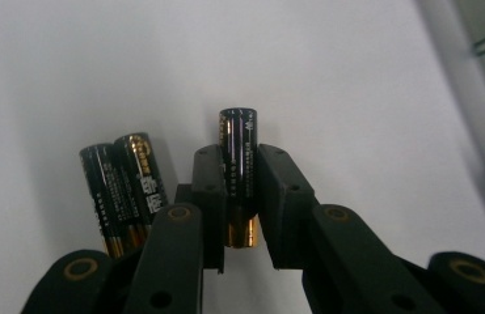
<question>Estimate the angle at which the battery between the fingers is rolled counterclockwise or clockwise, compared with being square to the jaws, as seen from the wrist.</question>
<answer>CCW by 4 degrees</answer>
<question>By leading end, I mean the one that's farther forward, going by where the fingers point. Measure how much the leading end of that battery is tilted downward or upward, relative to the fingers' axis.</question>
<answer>up by 71 degrees</answer>
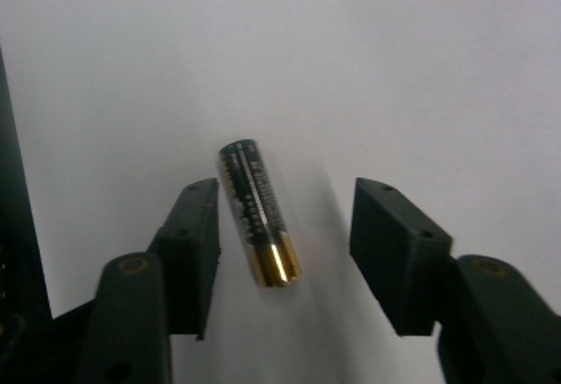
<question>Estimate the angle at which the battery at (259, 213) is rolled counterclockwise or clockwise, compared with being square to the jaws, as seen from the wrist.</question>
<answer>CCW by 22 degrees</answer>
